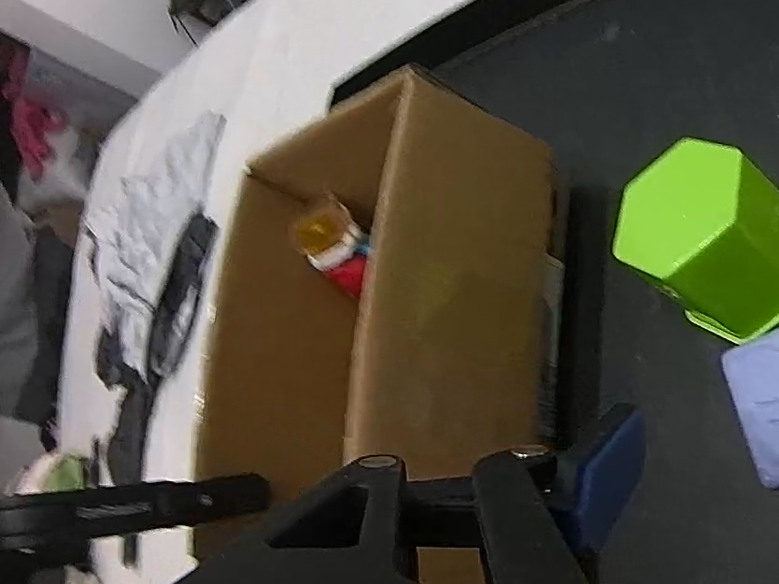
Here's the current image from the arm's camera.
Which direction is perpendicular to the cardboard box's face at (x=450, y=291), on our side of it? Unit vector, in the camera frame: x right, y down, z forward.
(0.48, -0.19, -0.86)
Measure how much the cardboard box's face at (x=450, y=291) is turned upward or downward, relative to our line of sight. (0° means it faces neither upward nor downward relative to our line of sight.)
13 degrees up
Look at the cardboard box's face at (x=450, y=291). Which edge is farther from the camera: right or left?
right
